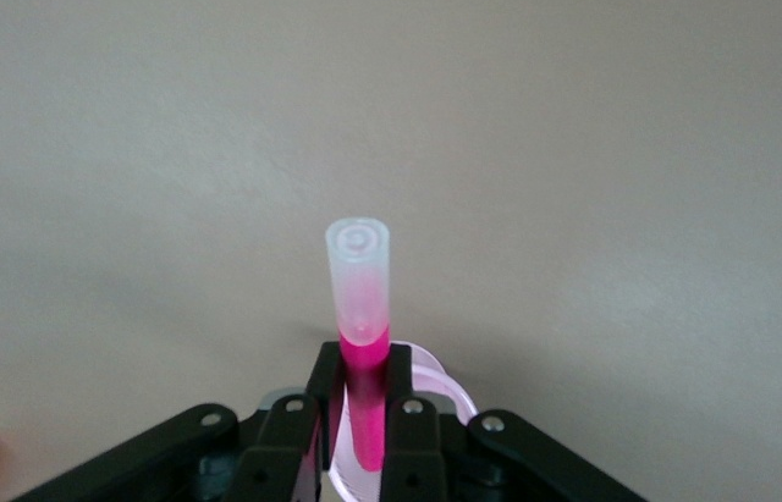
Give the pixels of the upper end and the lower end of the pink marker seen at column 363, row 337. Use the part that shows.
column 353, row 218 and column 373, row 471
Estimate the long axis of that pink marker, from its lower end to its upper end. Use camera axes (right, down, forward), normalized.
x=-0.01, y=-0.74, z=-0.68
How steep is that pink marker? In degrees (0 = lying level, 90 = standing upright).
44 deg.
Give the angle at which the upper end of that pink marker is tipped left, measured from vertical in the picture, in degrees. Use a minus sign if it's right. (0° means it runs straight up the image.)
5
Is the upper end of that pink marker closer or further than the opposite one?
Closer.
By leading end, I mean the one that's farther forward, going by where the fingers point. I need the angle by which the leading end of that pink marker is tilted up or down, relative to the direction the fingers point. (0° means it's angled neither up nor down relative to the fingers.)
57 deg down.
